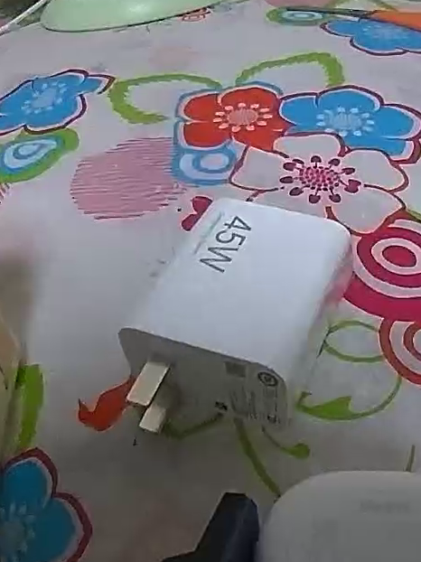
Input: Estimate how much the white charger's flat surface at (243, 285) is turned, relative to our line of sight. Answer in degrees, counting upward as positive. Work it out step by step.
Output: Normal (right, down, forward): [-0.10, -0.70, -0.71]
Result: 44
